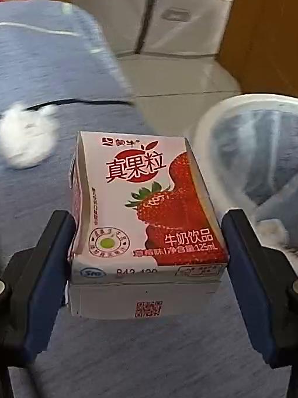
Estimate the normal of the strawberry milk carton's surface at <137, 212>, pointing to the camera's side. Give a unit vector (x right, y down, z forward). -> (0.11, -0.72, -0.69)
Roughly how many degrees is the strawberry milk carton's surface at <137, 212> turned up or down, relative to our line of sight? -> 44° up
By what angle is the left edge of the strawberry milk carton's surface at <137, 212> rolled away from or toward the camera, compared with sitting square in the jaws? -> 6° toward the camera
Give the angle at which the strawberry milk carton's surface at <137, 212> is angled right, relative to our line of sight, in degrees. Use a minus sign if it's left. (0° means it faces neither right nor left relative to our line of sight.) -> 7
